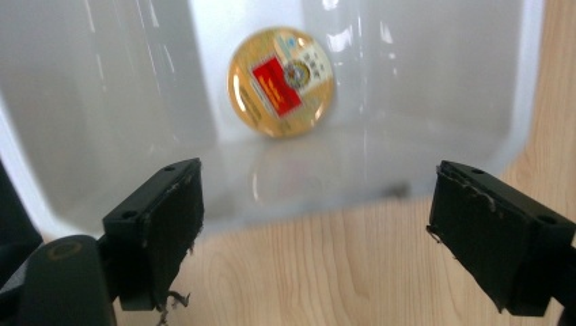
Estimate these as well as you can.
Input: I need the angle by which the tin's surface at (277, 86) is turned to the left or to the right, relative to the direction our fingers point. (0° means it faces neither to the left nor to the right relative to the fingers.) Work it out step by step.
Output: Normal (right, down, forward): (0.09, 0.29, -0.95)
Fingers: (-0.01, -0.31, 0.95)
Result: 5 degrees right.
